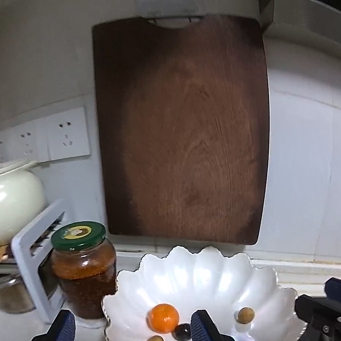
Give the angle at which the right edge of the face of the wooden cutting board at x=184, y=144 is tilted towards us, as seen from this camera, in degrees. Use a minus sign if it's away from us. 3
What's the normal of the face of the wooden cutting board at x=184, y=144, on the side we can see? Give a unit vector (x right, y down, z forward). [-0.11, 0.18, -0.98]
